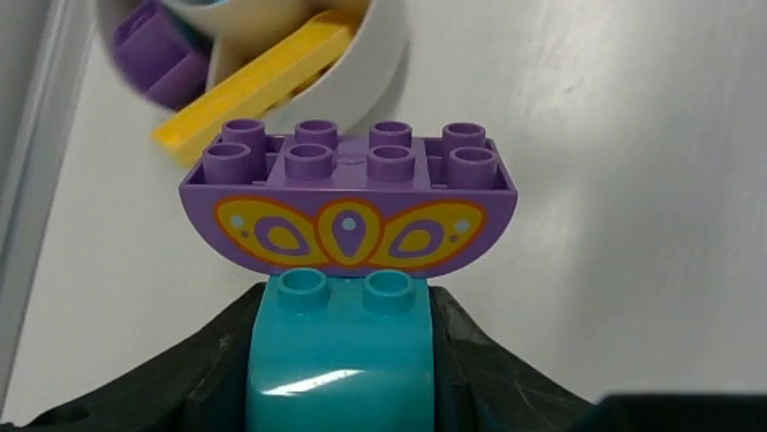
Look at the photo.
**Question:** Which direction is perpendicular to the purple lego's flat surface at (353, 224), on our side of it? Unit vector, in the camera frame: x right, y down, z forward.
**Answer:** [-0.01, 0.49, -0.87]

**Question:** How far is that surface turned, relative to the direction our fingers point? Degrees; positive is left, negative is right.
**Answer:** 1

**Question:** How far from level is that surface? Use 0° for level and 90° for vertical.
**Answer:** 39 deg

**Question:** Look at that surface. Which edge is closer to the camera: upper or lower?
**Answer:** upper

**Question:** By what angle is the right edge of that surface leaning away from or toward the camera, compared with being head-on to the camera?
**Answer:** 3 deg toward

